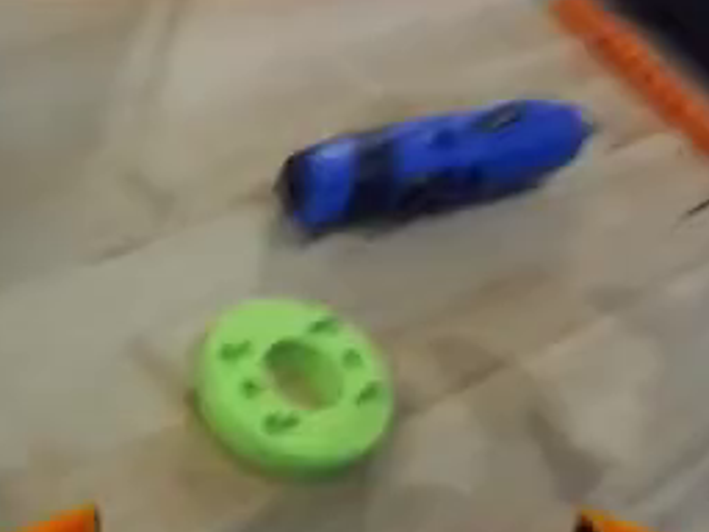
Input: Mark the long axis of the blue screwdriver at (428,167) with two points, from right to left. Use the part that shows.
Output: (591,130) and (279,201)
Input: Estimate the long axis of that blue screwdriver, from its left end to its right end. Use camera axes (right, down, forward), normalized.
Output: (0.75, -0.18, 0.64)
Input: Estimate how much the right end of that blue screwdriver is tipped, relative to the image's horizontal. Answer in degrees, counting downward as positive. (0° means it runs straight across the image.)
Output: -13
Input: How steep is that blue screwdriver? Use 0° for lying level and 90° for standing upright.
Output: 2°
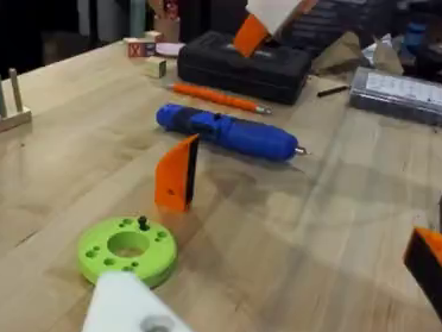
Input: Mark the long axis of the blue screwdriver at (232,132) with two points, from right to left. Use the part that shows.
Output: (306,154) and (157,111)
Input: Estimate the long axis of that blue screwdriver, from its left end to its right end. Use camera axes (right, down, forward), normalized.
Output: (0.90, 0.29, -0.32)
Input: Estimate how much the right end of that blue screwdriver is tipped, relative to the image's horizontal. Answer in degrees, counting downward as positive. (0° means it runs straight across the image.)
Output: 16
